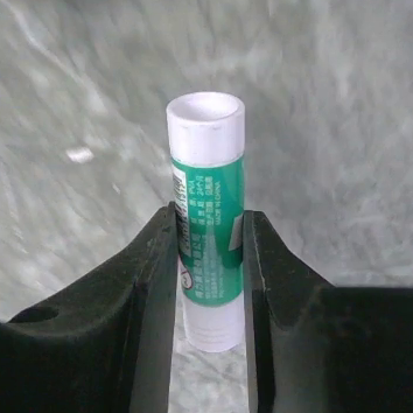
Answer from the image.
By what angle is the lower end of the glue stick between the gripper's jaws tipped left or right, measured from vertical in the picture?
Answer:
2° right
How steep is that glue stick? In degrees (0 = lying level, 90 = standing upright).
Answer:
8°
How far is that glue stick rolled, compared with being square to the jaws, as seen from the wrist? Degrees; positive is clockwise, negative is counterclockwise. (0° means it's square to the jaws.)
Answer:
0
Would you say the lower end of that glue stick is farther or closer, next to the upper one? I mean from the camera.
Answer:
Farther
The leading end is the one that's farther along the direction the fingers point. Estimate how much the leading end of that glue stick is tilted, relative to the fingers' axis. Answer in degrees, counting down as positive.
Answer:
-68
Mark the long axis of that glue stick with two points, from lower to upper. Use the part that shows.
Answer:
[214, 352] and [205, 92]
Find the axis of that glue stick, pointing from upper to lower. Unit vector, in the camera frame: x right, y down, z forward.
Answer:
[0.04, 0.84, 0.54]
